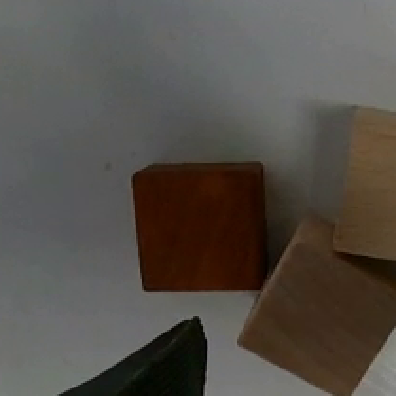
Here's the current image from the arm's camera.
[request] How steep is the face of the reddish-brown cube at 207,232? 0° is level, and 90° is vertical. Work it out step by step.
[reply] Normal (right, down, forward): (-0.23, 0.19, -0.95)
Up: (-0.21, 0.20, -0.96)
Result: 1°
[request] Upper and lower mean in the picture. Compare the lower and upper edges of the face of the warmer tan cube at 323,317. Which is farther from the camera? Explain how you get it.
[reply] Normal (right, down, forward): (-0.22, 0.20, -0.95)
Result: lower
